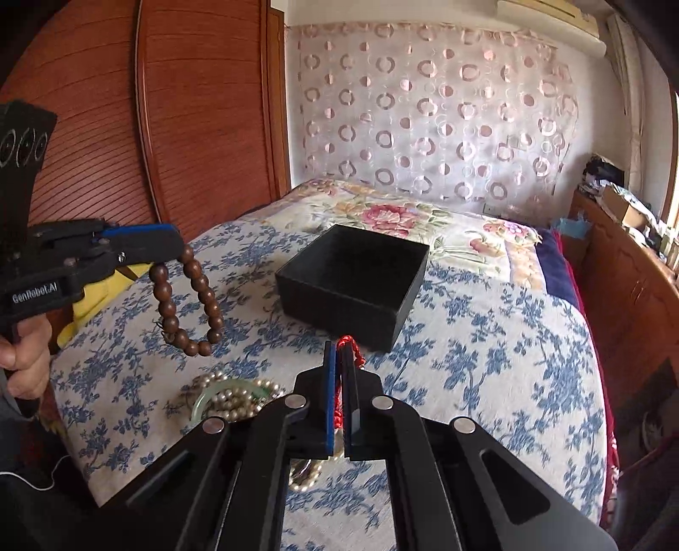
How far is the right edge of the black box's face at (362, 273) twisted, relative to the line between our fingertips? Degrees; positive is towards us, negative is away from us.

1

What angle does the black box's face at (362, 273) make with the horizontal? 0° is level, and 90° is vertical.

2 degrees

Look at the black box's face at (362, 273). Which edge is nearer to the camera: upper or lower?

Lower

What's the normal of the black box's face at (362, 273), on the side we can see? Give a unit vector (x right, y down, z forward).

[-0.01, -0.83, -0.55]

